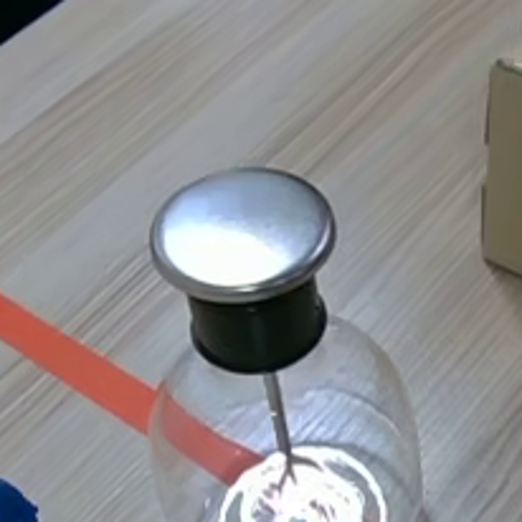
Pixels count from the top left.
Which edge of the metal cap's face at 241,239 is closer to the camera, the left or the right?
right

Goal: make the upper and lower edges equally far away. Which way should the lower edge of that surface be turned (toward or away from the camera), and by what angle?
turn it 46° away from the camera

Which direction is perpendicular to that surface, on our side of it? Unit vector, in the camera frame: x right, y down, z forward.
(-0.13, -0.70, -0.70)

